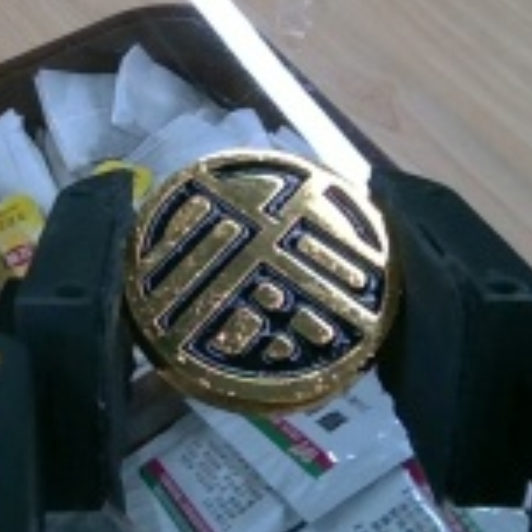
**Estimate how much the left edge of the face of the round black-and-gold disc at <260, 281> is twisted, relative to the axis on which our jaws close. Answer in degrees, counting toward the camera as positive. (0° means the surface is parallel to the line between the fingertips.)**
-5

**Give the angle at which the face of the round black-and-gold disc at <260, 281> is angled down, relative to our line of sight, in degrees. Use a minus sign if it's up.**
-26

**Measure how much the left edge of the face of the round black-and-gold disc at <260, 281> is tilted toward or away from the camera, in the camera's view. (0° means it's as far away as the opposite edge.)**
0 degrees.

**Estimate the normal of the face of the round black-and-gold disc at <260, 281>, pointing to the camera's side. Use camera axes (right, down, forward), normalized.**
(0.01, -0.45, -0.89)

